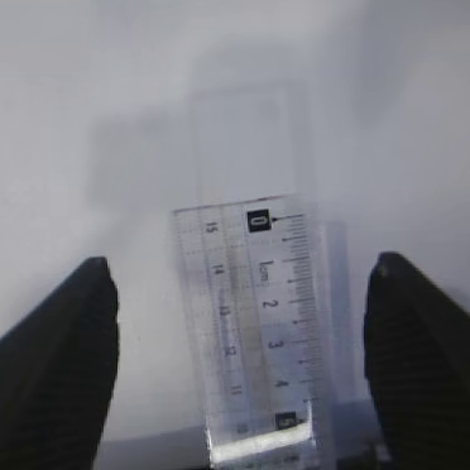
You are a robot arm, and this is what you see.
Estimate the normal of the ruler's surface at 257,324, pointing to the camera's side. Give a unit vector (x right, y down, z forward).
[0.00, 0.33, -0.95]
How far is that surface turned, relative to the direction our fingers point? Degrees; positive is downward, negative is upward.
-14
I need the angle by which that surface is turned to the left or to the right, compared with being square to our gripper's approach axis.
1 deg to the left
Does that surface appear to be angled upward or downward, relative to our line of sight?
downward
